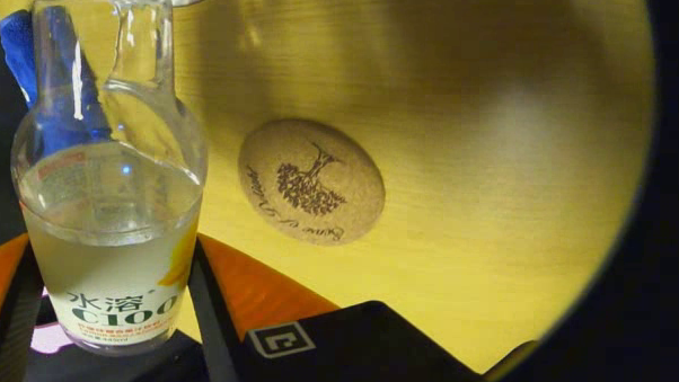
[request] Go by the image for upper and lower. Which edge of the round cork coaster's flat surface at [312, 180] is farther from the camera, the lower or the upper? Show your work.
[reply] Normal (right, down, forward): [-0.37, 0.60, -0.71]
Result: the lower edge
